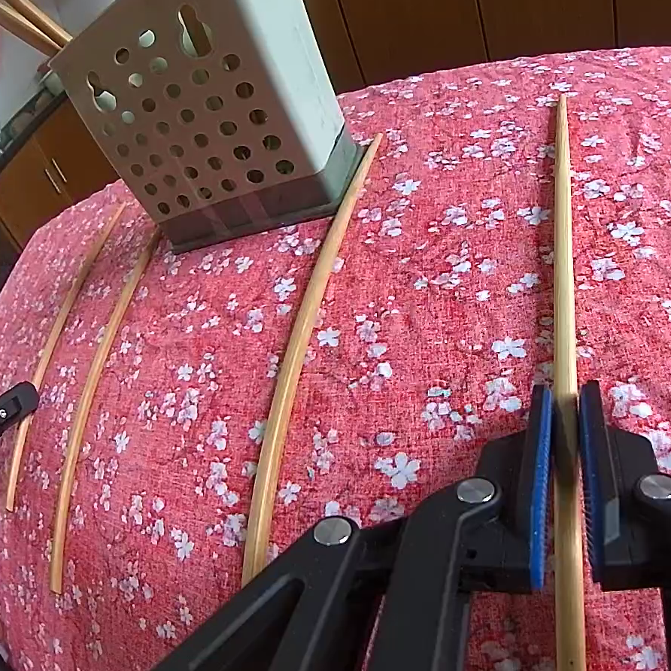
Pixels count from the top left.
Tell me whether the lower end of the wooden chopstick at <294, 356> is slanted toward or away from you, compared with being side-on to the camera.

toward me

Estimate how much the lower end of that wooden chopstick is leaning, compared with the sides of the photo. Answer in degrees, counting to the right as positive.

-16

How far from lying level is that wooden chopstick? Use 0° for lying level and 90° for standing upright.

0°

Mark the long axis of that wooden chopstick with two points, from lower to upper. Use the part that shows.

<252, 588> and <380, 133>

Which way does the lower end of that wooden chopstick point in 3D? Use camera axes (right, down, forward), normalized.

[-0.24, 0.83, -0.50]

